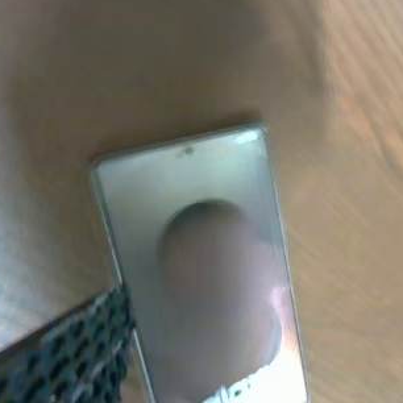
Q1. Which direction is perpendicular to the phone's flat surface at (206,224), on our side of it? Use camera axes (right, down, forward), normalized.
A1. x=0.36, y=0.22, z=-0.91

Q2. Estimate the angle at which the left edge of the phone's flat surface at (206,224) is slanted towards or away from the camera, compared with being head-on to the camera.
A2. 22° towards the camera

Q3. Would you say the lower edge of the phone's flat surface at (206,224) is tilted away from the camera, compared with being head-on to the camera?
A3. Yep

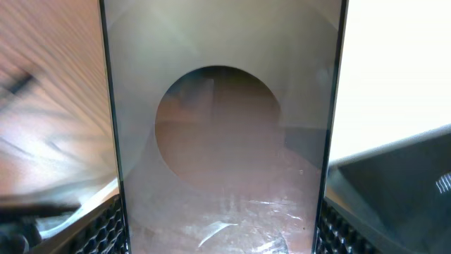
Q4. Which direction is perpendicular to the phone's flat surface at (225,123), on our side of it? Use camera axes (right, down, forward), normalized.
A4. x=-0.03, y=0.20, z=-0.98

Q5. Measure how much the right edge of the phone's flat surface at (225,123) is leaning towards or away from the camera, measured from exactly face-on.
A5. 2° towards the camera

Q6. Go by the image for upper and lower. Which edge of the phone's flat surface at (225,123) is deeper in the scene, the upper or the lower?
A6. The lower edge

